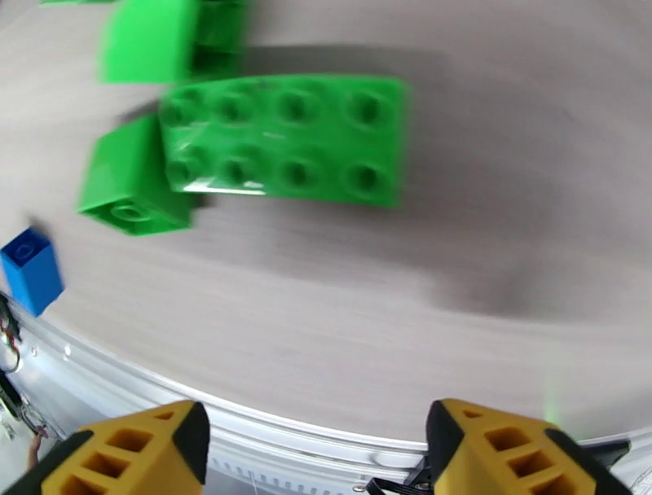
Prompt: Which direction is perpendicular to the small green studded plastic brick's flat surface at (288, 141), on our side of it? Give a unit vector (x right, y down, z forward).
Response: (-0.19, 0.47, -0.86)

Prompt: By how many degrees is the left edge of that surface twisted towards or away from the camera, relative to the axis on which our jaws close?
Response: away by 11 degrees

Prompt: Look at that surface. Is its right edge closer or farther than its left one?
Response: closer

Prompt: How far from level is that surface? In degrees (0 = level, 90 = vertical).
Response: 1 degree

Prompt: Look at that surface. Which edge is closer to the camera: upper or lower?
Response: upper

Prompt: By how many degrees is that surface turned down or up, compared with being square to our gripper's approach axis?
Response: down by 2 degrees

